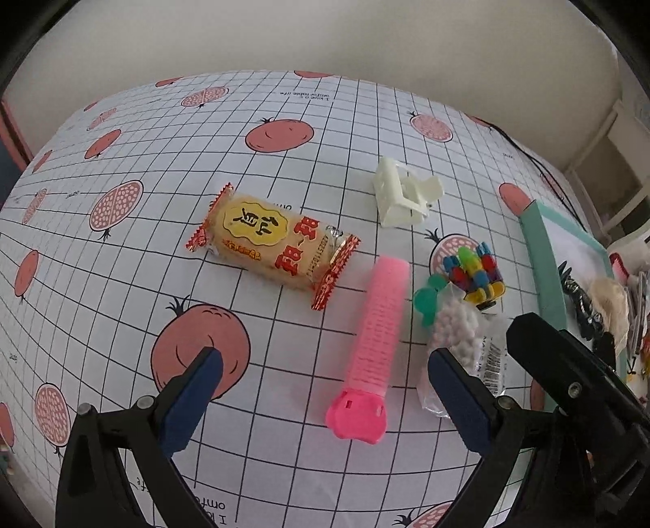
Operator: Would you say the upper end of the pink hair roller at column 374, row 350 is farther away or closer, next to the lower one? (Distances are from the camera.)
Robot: farther away
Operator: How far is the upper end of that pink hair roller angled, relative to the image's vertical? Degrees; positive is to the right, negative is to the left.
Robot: 13
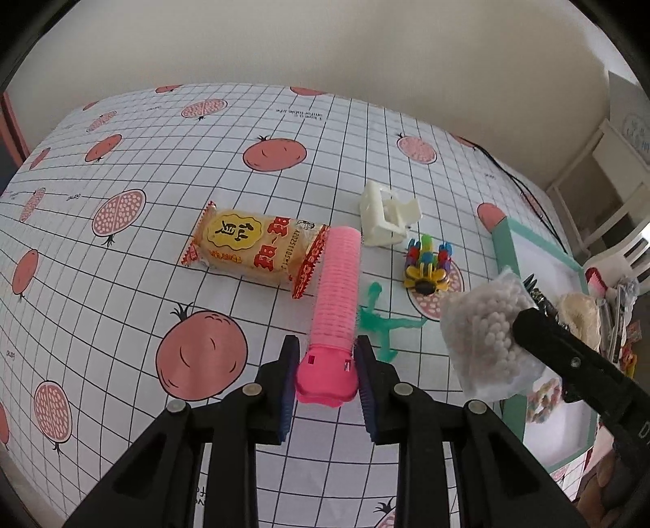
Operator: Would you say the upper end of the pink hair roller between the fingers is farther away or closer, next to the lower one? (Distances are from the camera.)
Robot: farther away
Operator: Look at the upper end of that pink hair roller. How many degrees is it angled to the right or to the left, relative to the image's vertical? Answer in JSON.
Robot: {"direction": "right", "degrees": 7}
